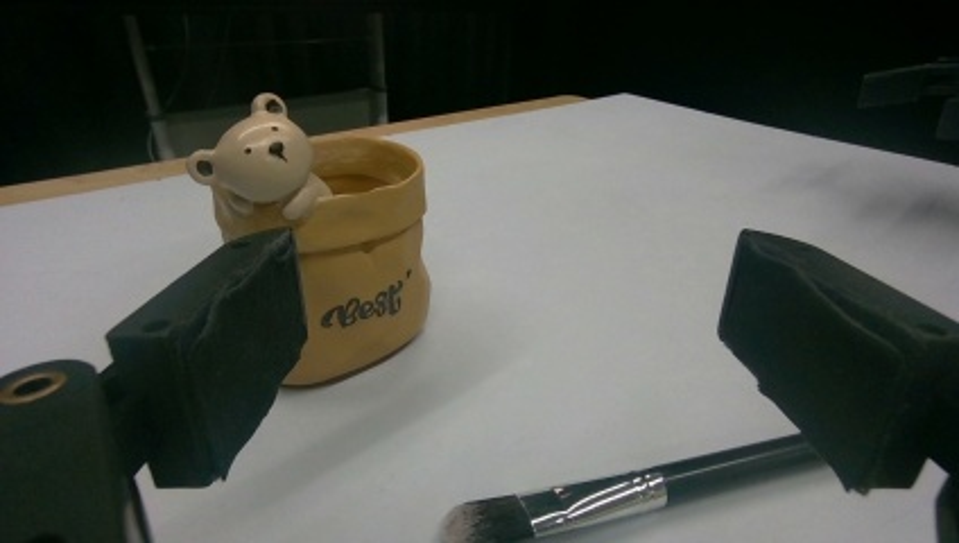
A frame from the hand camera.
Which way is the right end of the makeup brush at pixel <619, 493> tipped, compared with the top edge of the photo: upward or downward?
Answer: Upward
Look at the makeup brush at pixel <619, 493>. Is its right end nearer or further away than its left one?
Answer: Further away
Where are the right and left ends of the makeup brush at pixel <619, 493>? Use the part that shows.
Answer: <817, 452> and <441, 529>
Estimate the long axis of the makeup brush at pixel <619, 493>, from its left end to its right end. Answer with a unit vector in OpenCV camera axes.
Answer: [0.97, -0.09, 0.21]
